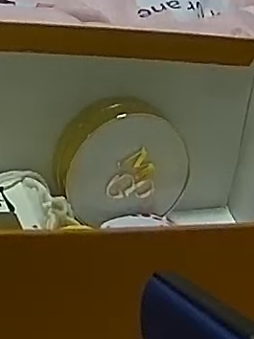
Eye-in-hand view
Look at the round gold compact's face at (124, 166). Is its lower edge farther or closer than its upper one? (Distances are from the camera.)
farther
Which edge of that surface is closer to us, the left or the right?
left
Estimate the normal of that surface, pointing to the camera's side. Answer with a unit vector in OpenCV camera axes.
[0.36, 0.33, -0.87]
